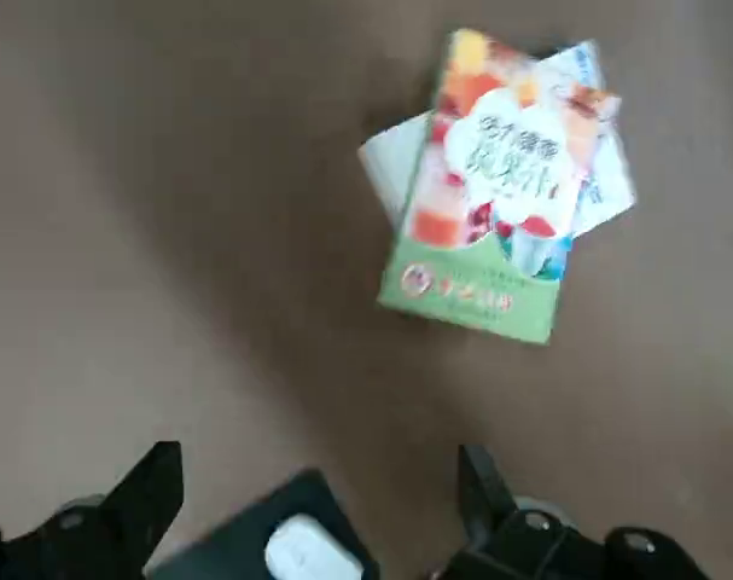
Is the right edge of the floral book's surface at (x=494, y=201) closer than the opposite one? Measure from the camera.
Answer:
No.
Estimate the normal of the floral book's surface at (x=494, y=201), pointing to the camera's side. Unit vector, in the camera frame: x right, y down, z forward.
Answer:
x=0.31, y=0.11, z=-0.95
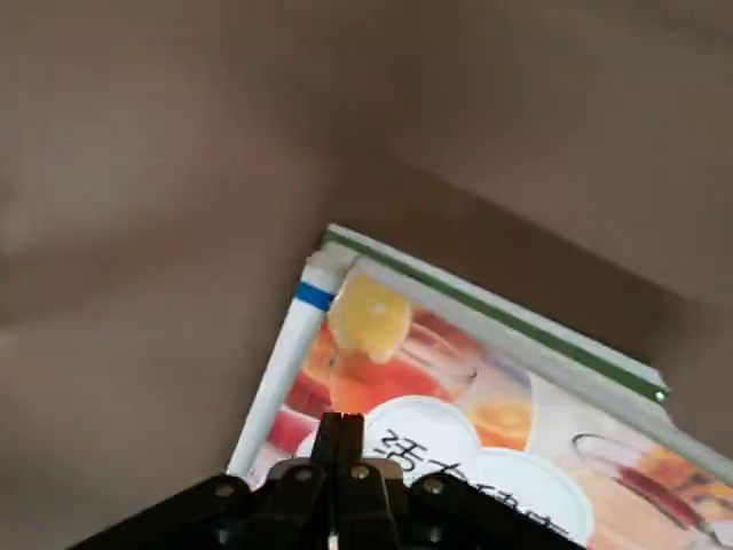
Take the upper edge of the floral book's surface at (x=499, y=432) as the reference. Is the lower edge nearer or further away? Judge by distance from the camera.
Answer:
Further away.
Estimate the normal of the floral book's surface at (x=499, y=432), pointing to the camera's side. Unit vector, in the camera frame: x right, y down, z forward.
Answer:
x=-0.20, y=0.23, z=-0.95
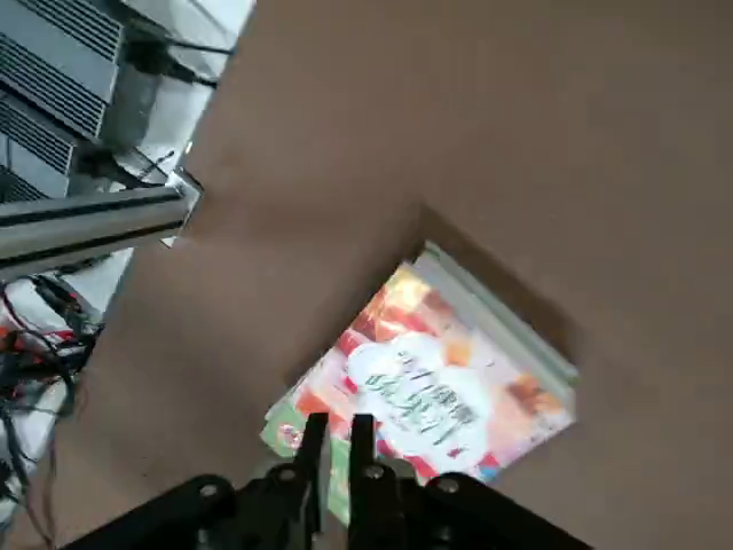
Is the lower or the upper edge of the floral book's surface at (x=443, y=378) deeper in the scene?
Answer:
Lower.
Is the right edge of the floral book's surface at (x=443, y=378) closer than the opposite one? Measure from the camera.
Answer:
Yes.
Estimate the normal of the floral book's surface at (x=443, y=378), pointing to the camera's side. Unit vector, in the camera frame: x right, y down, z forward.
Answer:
x=-0.34, y=0.22, z=-0.92
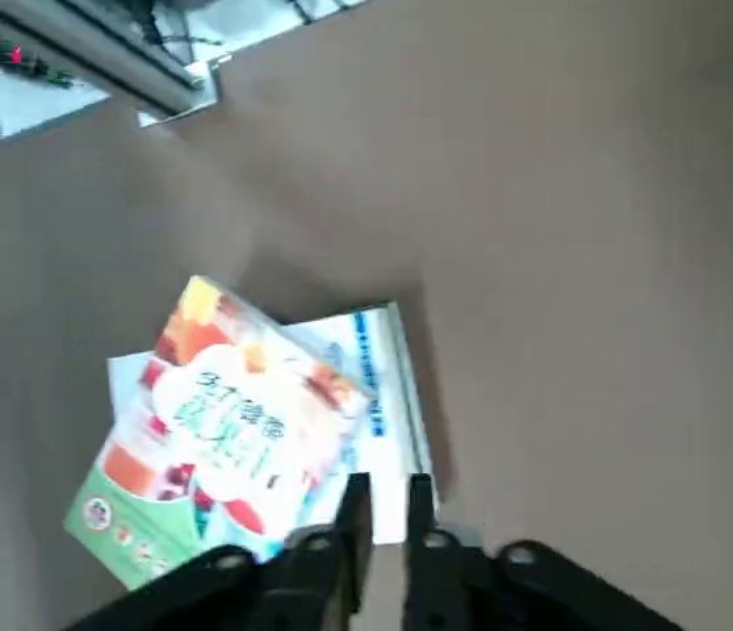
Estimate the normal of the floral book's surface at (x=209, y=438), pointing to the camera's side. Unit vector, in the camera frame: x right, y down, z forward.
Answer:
x=-0.34, y=-0.04, z=-0.94
